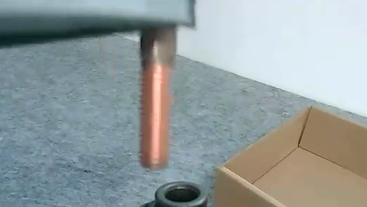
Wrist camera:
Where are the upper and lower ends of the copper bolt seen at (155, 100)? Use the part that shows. (158, 26) and (153, 168)
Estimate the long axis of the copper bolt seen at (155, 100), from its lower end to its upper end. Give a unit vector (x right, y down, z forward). [0.03, -0.96, 0.28]
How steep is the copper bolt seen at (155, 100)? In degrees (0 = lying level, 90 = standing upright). 46°
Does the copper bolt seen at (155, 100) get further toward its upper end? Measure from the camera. Yes
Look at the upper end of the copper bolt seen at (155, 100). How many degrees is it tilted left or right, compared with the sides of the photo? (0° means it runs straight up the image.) 2° right
